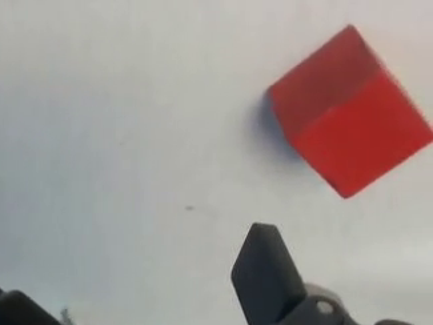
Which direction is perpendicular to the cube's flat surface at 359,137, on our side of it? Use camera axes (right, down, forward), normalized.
(0.15, 0.54, -0.83)
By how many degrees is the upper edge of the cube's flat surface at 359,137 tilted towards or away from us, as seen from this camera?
33° towards
